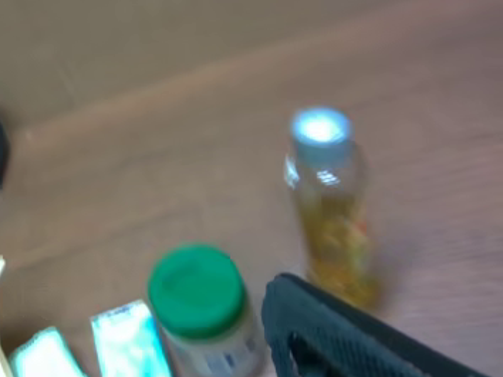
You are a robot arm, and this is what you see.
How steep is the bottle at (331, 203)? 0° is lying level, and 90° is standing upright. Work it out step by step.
Ends: upper (318, 107); lower (345, 307)
Axis, lower to upper (right, down, forward): x=-0.15, y=-0.76, z=-0.64
Up: x=-0.17, y=-0.66, z=-0.73
Result: 82 deg
